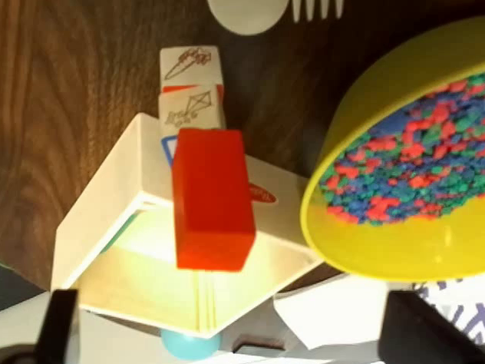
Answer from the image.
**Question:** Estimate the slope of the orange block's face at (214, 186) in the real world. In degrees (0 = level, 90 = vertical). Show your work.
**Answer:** Normal (right, down, forward): [0.17, -0.65, -0.74]
Up: [0.10, 0.74, -0.66]
Result: 89 degrees

